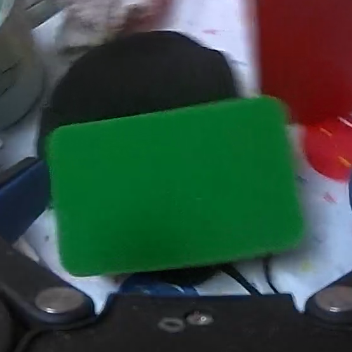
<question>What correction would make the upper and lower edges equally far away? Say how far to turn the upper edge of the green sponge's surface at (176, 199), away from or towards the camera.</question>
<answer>Turn it 1 deg towards the camera</answer>
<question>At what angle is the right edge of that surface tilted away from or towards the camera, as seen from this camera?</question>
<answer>6 deg towards</answer>
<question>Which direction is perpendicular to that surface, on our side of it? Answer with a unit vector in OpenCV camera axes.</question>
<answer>[-0.11, -0.06, -0.99]</answer>
